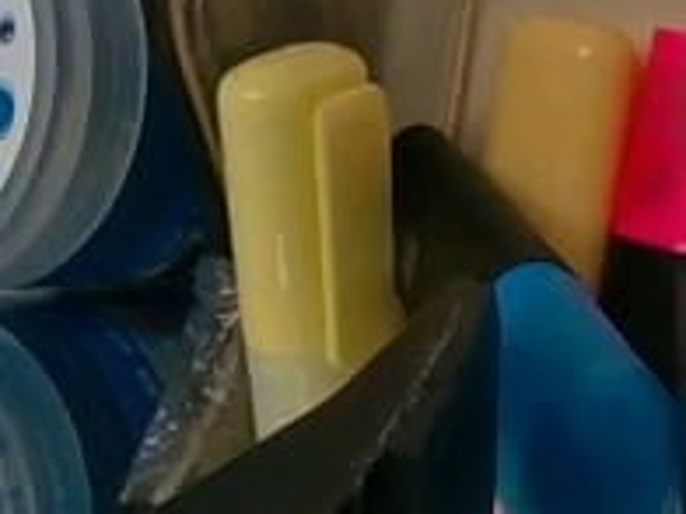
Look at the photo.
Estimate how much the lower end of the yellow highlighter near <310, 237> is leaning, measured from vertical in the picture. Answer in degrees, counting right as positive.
2
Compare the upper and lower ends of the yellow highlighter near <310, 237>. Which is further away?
The lower end
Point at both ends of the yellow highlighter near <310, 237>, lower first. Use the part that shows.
<318, 433> and <303, 43>
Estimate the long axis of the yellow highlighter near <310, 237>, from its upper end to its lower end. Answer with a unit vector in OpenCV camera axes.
[0.04, 0.94, 0.33]
